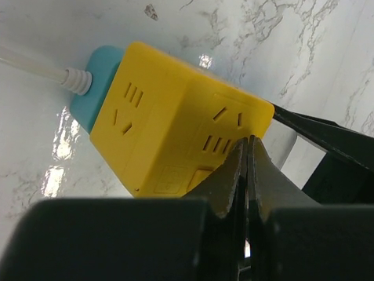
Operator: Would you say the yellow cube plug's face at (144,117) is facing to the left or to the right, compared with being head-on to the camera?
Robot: left
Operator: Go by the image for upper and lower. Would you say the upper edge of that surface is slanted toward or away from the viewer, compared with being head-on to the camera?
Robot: away
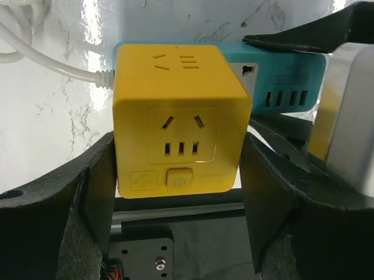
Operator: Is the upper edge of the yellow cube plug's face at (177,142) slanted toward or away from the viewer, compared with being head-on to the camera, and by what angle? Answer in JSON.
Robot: {"direction": "toward", "degrees": 36}
